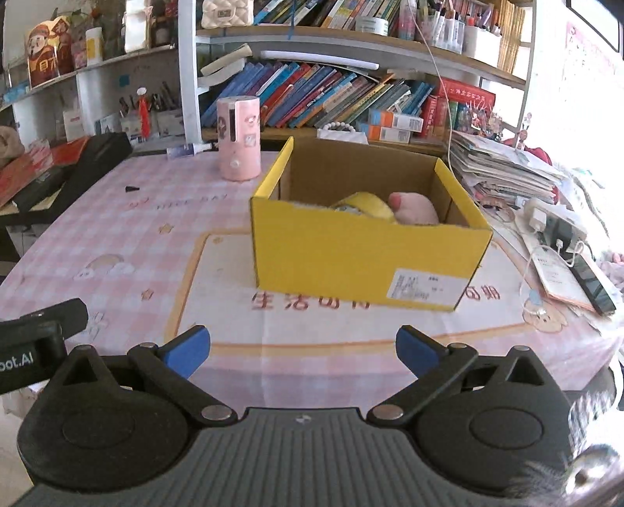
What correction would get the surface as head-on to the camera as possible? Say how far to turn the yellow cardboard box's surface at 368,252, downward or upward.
turn it up by 39°
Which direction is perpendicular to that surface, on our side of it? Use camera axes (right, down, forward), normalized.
[-0.10, 0.63, -0.77]
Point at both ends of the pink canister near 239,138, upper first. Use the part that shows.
239,96 and 241,180
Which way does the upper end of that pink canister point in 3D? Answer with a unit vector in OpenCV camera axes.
[0.07, -0.79, -0.60]
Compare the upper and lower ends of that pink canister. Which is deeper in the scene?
lower
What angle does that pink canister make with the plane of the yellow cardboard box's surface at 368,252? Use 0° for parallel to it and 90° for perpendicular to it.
2°
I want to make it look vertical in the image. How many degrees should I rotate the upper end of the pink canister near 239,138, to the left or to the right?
turn it right by 2°
